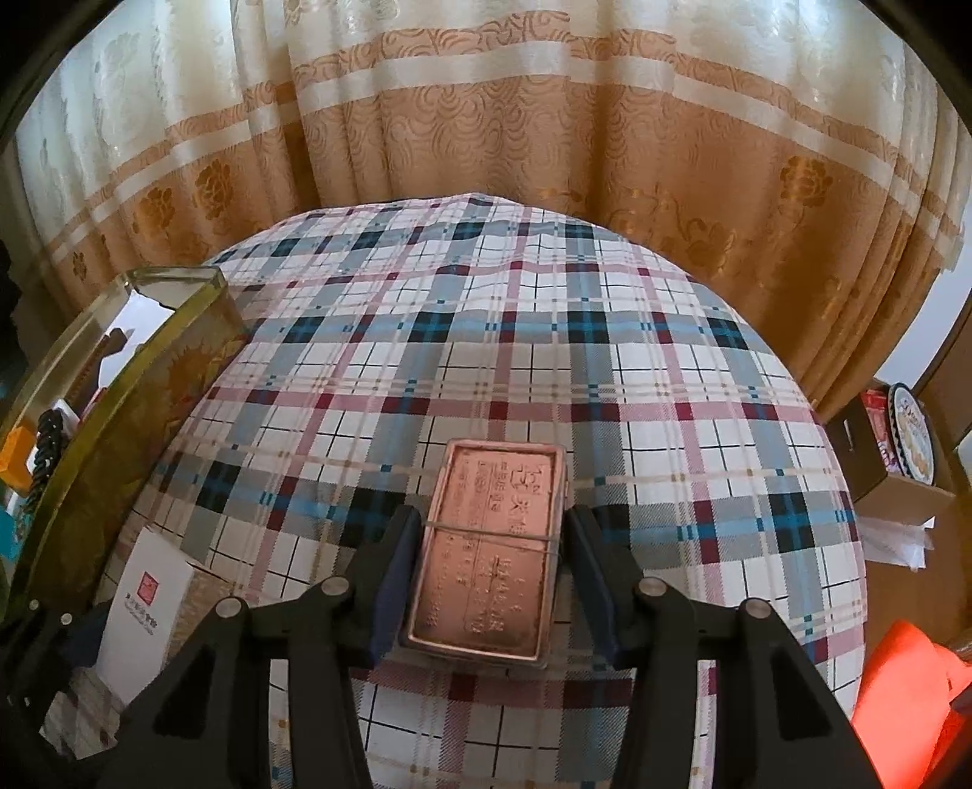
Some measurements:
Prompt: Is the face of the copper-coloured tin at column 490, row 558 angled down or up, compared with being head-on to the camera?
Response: up

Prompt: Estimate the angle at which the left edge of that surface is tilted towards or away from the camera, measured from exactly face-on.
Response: away by 4°

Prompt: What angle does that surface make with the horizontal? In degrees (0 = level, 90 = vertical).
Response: 1°

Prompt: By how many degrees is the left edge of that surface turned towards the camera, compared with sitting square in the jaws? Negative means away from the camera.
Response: -4

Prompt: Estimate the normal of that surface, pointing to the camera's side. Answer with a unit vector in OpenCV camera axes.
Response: (-0.07, -0.65, -0.76)

